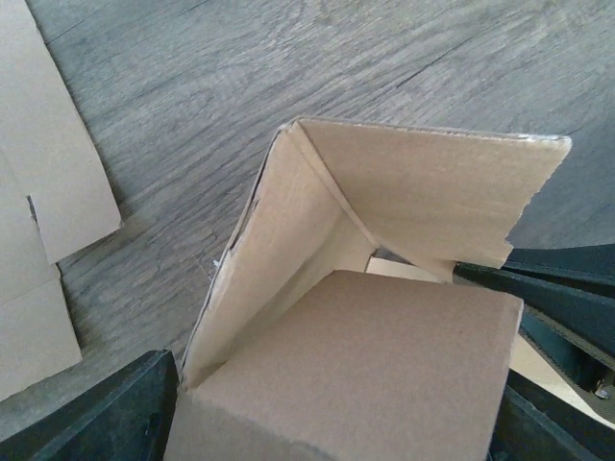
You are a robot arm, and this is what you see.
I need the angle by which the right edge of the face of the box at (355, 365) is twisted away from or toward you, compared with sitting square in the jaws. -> Toward by 9 degrees.
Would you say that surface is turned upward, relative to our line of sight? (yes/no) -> Yes.
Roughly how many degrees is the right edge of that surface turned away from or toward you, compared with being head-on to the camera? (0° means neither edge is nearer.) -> Toward by 8 degrees.
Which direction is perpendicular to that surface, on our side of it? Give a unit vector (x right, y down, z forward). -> (-0.16, -0.91, -0.38)
